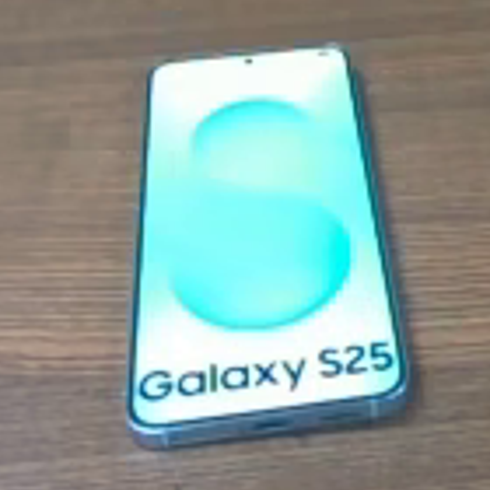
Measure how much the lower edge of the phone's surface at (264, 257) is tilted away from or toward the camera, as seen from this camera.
Toward by 43°

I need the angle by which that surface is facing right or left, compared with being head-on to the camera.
Left by 7°

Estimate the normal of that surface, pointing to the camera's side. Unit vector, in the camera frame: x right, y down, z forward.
x=-0.11, y=-0.69, z=-0.72

